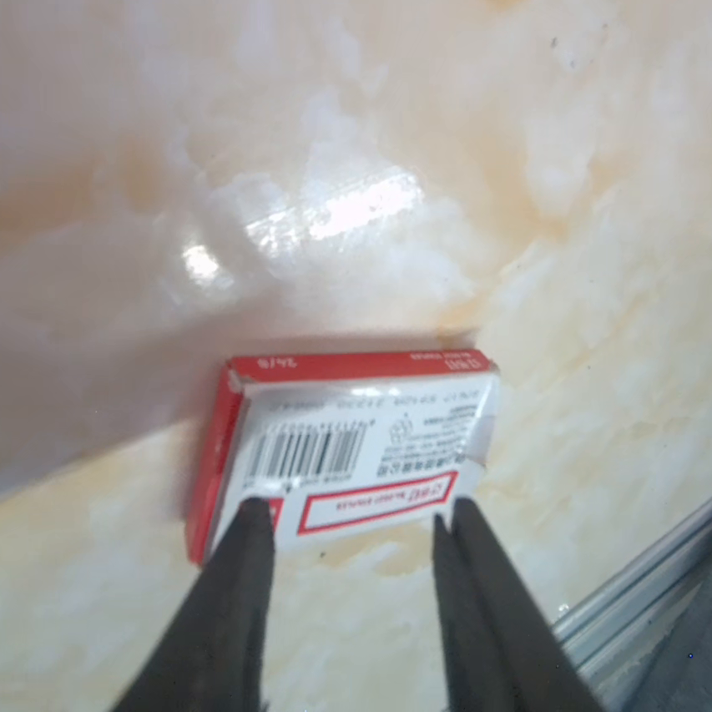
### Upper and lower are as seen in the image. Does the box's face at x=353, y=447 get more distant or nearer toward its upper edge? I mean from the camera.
nearer

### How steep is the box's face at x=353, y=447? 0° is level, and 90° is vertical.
2 degrees

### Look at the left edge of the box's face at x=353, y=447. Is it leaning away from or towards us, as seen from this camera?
towards

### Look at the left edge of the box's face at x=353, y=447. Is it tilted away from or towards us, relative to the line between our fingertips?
towards

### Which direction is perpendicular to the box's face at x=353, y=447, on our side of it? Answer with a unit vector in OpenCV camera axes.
x=0.46, y=0.50, z=-0.73

